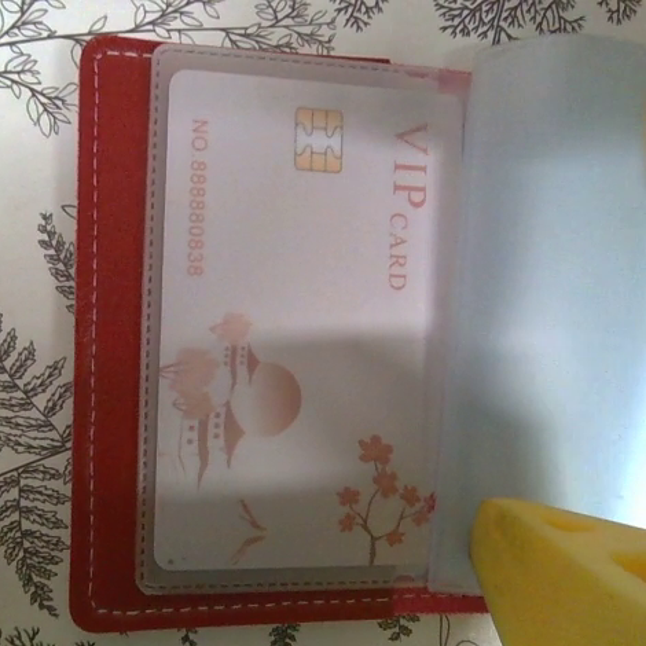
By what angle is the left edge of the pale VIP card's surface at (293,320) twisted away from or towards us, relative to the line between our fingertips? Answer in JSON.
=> {"direction": "towards", "degrees": 5}
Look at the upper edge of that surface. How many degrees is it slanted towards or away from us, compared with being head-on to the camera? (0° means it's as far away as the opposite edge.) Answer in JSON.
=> {"direction": "away", "degrees": 5}
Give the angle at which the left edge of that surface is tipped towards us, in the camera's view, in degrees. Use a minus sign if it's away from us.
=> 13
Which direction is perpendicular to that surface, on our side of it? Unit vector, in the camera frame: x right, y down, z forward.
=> x=0.27, y=-0.08, z=-0.96
